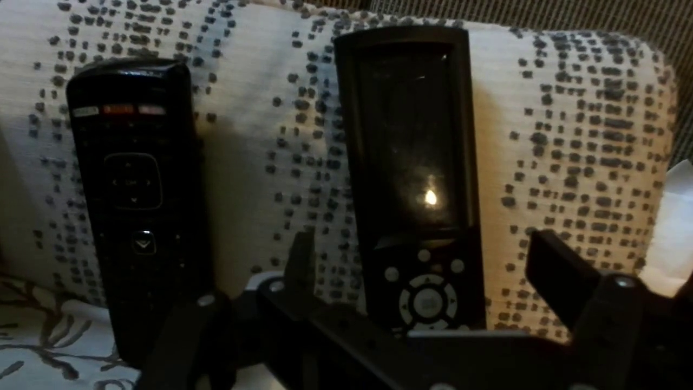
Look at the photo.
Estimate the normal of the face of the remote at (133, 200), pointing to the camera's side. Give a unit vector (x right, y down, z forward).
[-0.09, 0.25, -0.96]
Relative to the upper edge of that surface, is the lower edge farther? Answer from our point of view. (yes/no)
Yes
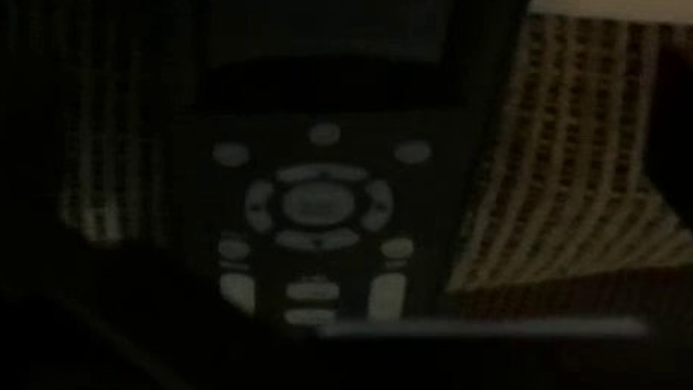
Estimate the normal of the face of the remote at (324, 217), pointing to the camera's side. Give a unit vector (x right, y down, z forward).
[0.10, 0.82, -0.57]
